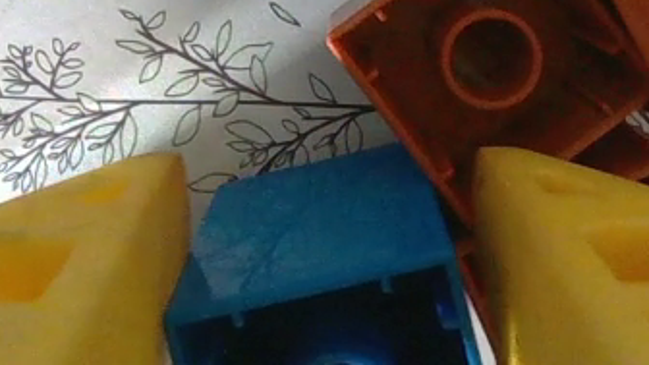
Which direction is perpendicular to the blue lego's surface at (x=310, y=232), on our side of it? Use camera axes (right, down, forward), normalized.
x=-0.23, y=-0.93, z=-0.28

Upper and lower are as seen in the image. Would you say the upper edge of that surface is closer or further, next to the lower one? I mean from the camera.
Further.

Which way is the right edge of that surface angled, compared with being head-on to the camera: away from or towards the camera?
Towards.

